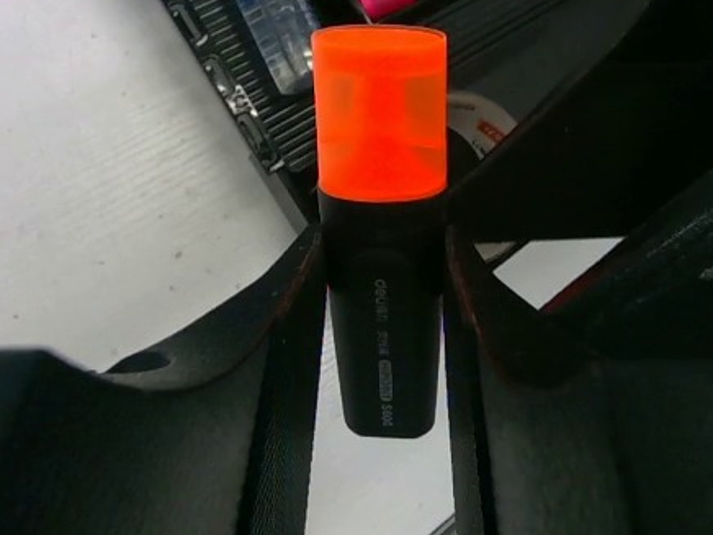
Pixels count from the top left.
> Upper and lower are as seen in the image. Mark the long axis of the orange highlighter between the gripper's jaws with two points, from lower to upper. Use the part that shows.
(387, 438) and (380, 25)
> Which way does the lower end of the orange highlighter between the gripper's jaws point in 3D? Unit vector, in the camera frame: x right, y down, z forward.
x=0.04, y=0.85, z=0.53
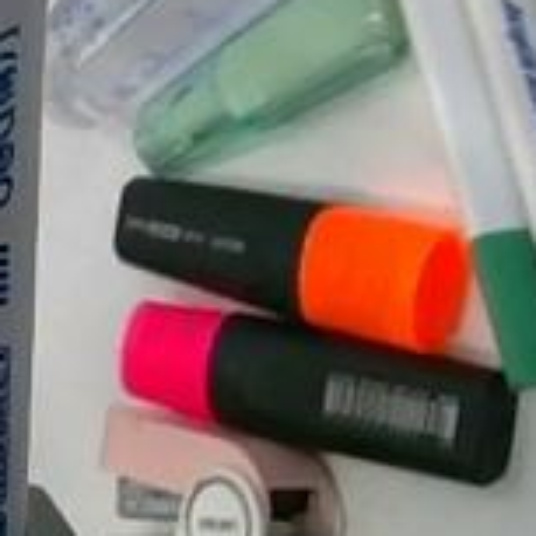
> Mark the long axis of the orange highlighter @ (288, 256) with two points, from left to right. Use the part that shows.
(118, 213) and (466, 302)
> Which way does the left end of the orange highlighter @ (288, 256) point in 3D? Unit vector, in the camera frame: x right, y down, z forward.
x=-0.68, y=-0.19, z=0.71
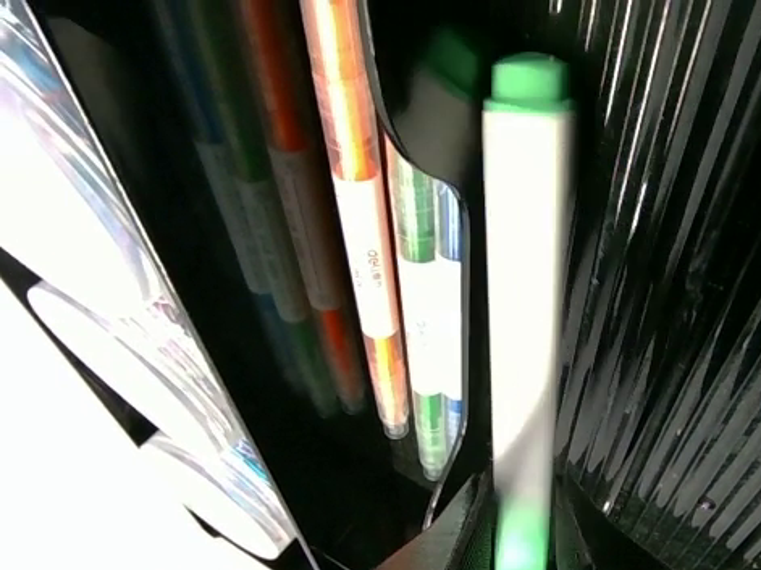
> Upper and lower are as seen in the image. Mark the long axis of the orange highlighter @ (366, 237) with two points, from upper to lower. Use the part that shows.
(332, 0) and (396, 438)
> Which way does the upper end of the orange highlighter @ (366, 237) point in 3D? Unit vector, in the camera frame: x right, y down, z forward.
x=-0.08, y=-0.71, z=-0.70
